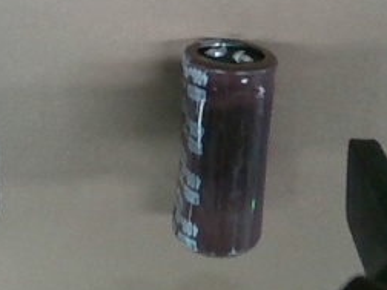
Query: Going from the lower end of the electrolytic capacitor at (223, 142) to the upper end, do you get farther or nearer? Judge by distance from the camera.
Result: nearer
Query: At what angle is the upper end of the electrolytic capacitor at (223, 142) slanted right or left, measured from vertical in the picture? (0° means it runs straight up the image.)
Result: right by 3 degrees
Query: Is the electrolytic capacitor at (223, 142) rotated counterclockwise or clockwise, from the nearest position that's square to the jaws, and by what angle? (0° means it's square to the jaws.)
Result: clockwise by 4 degrees
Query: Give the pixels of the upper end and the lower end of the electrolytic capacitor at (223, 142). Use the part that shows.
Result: (229, 39) and (216, 256)
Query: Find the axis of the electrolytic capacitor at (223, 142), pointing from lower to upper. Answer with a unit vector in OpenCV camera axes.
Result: x=0.05, y=-0.91, z=-0.42
